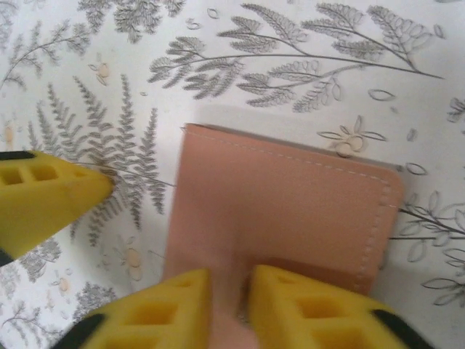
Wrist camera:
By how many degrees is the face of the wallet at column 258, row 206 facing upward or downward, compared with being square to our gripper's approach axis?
up by 24°
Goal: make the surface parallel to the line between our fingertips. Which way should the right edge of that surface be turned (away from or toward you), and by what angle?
turn it away from me by 31°
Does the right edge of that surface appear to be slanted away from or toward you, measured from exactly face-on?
toward
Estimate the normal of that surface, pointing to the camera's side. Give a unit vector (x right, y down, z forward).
(-0.52, 0.02, -0.85)
